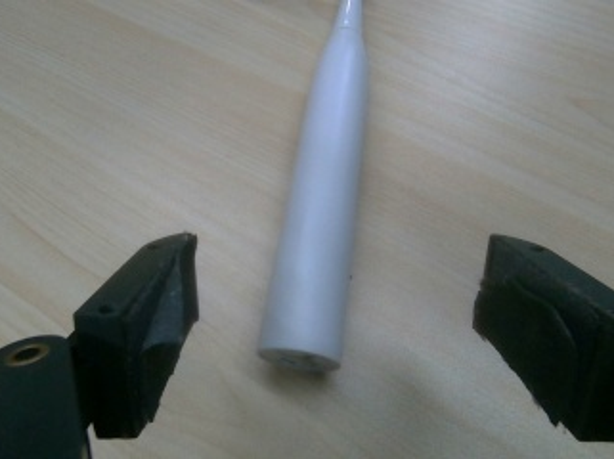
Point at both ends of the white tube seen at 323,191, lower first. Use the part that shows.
297,368 and 352,0

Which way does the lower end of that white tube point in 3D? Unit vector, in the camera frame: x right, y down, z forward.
[-0.14, 0.86, -0.49]

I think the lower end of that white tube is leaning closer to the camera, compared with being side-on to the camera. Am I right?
Yes

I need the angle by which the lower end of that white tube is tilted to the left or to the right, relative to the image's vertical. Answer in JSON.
{"direction": "left", "degrees": 9}

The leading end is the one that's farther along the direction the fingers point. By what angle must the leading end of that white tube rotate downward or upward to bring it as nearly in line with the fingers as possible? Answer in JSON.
{"turn": "down", "degrees": 43}

